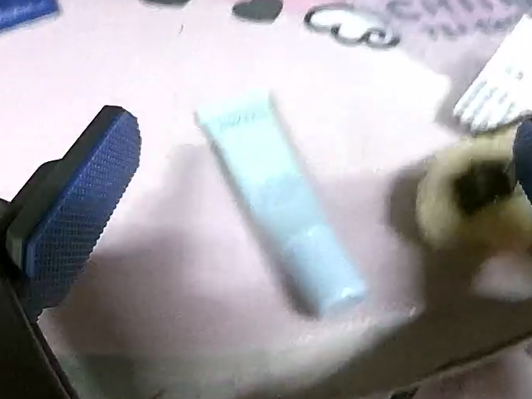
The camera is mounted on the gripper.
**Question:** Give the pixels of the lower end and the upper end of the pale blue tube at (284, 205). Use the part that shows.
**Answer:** (343, 310) and (230, 95)

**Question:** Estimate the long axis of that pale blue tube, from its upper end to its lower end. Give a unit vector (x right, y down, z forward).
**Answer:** x=0.35, y=0.76, z=-0.55

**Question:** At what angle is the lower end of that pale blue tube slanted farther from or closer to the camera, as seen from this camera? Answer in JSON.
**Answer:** {"direction": "closer", "degrees": 34}

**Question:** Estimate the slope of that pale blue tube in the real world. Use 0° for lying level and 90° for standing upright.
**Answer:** 6 deg

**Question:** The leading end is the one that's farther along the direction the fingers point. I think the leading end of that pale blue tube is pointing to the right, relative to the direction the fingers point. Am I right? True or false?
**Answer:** false

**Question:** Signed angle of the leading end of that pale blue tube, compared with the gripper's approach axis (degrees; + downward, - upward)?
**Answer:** -14

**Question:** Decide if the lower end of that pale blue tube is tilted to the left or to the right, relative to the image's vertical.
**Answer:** right

